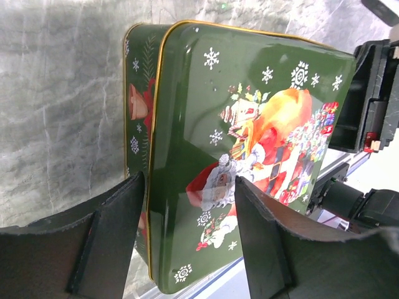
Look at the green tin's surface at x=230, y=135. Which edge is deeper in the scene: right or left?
the right edge
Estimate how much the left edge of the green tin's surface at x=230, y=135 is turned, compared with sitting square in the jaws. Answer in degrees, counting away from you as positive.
-36
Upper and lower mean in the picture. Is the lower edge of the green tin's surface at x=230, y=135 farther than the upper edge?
yep
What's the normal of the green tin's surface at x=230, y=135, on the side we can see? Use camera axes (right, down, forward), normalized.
x=0.58, y=0.37, z=-0.72
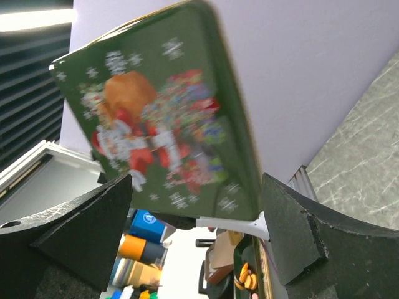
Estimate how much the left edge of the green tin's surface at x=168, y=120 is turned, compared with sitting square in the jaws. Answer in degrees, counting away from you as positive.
25
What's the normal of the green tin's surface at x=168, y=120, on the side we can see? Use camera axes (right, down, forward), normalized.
x=-0.45, y=0.47, z=-0.76
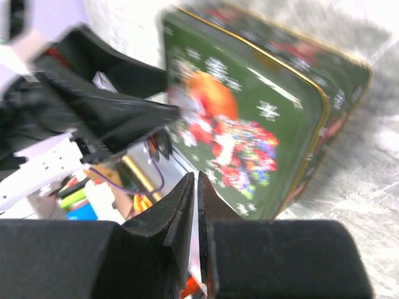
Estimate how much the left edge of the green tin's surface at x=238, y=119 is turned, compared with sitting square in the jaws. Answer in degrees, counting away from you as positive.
53
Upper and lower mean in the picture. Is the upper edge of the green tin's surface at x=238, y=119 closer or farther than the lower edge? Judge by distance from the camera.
closer
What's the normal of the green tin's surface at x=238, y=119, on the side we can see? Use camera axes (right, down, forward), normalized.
x=-0.81, y=0.43, z=-0.40
